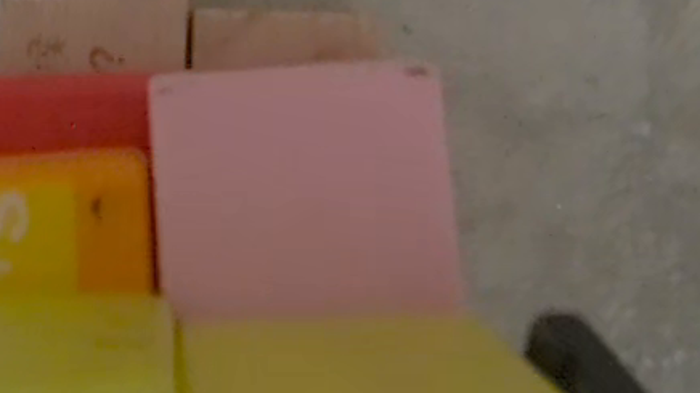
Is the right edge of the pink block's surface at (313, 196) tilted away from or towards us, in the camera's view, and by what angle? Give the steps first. Normal (right, down, forward): (0.16, 0.09, -0.98)
Result: 7 degrees away
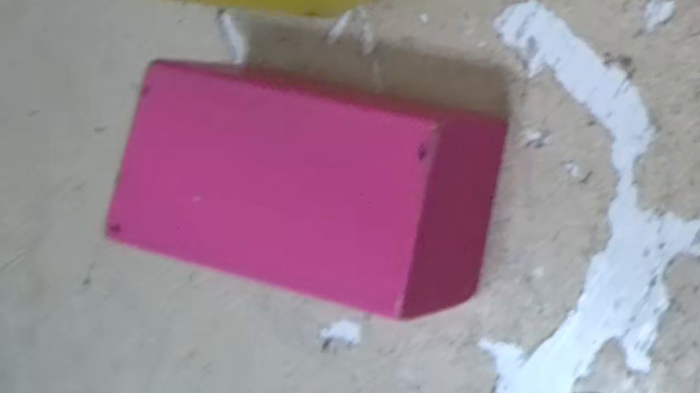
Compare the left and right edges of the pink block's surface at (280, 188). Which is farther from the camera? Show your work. Normal (right, down, forward): (-0.74, 0.05, -0.67)
Result: left
